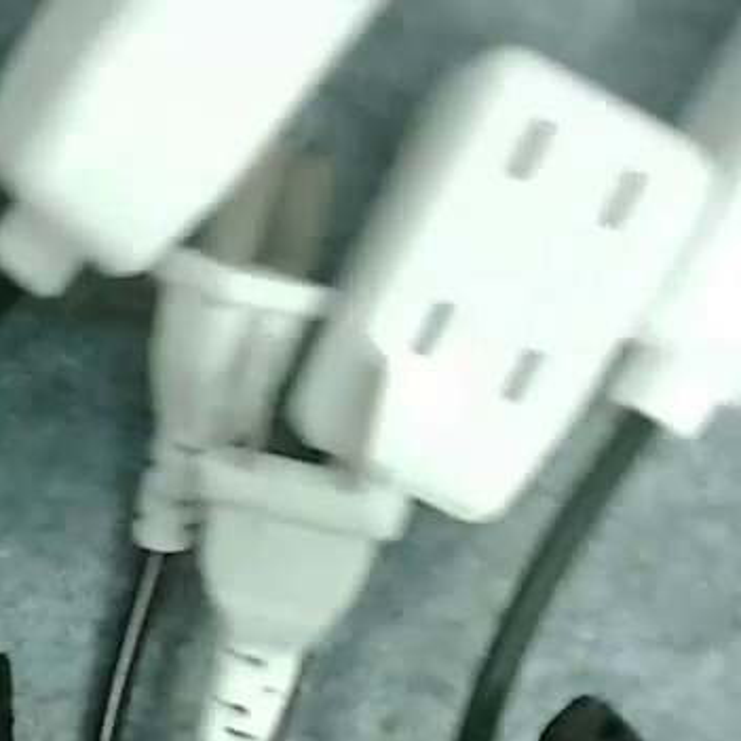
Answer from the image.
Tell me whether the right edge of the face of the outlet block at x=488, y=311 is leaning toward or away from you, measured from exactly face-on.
Away.

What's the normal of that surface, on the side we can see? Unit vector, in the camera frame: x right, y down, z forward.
x=0.24, y=0.12, z=-0.96

